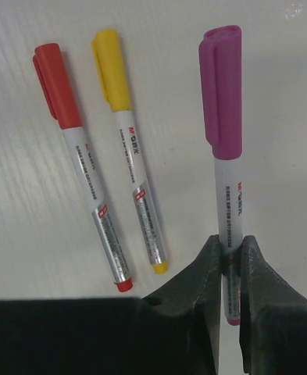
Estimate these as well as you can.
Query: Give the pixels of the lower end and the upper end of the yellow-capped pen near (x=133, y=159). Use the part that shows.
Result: (x=162, y=273) and (x=101, y=29)
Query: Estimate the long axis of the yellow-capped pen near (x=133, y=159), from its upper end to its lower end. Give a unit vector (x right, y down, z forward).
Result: (0.22, 0.96, 0.17)
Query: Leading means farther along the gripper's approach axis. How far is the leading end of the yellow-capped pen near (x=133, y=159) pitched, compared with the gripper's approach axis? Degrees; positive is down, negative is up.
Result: -56
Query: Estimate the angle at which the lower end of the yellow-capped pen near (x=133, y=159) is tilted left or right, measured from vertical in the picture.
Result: right by 14 deg
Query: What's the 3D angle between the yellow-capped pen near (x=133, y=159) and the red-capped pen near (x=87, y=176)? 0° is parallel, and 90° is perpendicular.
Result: 3 deg
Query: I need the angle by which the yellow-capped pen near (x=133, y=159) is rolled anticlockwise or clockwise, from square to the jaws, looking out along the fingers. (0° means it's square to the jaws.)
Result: anticlockwise by 11 deg
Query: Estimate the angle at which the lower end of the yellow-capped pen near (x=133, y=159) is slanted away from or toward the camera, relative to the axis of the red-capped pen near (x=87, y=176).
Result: away by 1 deg
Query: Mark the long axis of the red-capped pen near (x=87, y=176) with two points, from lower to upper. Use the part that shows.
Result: (x=128, y=290) and (x=41, y=44)
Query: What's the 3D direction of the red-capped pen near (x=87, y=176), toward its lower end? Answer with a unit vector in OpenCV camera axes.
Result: (0.27, 0.95, 0.16)
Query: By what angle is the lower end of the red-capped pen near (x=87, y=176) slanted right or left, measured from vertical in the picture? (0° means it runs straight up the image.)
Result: right by 19 deg
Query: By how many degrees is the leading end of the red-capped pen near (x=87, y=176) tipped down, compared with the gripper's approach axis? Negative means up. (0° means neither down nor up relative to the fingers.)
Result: -57
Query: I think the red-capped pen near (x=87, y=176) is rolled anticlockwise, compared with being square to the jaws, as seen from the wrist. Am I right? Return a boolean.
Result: true
